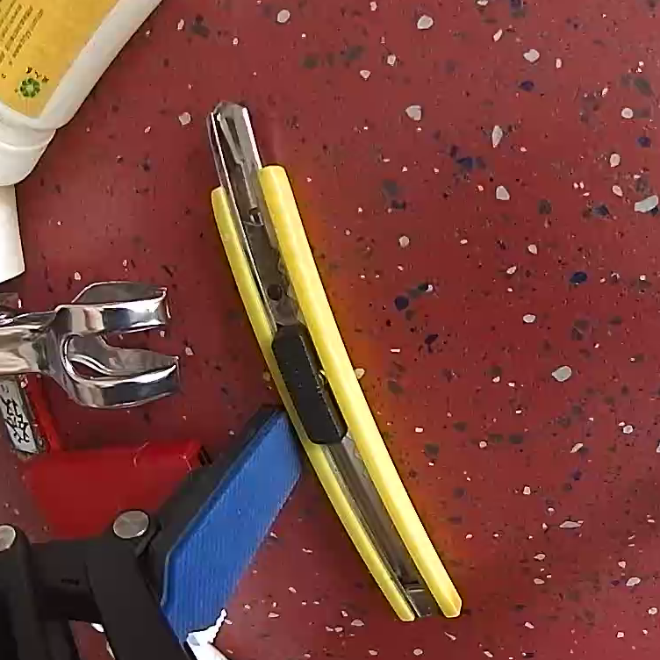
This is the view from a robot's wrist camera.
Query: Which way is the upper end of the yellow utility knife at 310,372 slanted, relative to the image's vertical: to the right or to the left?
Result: left
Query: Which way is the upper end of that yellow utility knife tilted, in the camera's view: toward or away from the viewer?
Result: toward
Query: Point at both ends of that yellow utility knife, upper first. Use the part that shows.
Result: 225,101 and 438,625
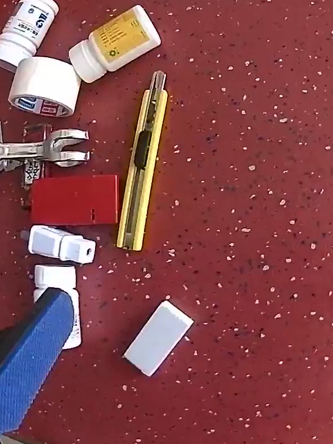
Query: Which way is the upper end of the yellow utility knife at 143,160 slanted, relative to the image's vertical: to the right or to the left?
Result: right
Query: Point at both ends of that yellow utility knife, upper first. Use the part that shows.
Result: 162,71 and 128,249
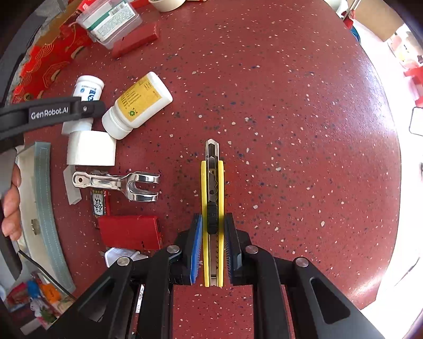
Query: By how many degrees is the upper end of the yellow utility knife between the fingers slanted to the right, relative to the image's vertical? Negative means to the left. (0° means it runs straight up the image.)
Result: -1
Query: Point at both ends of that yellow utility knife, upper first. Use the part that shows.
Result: 211,139 and 215,287
